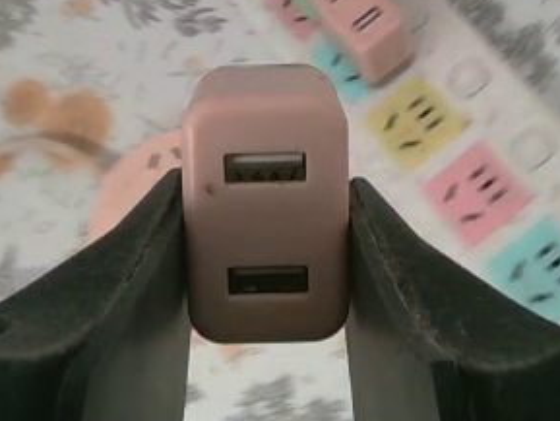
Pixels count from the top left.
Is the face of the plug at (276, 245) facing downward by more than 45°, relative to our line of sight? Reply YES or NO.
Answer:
NO
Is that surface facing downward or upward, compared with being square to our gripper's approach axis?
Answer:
up
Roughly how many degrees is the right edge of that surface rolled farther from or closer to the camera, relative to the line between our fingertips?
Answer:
0°
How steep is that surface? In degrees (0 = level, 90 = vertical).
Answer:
34°
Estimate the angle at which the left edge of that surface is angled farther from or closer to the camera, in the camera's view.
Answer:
0°
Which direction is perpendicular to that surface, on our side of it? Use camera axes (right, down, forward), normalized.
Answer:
x=0.00, y=0.34, z=-0.94
